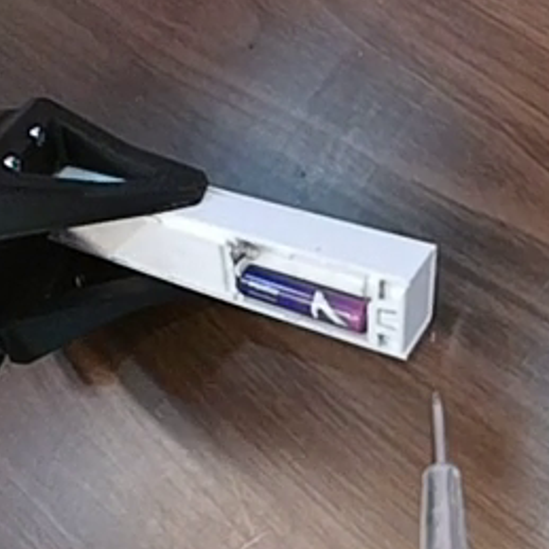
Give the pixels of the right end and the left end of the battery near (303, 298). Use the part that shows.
(369, 319) and (237, 276)

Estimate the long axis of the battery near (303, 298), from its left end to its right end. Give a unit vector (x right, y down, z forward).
[0.85, 0.28, -0.45]

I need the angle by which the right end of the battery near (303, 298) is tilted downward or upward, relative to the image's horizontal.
down by 18 deg

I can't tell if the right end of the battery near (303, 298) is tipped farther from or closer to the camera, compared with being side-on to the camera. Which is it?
closer

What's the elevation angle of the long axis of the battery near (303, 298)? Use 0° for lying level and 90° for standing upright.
0 deg

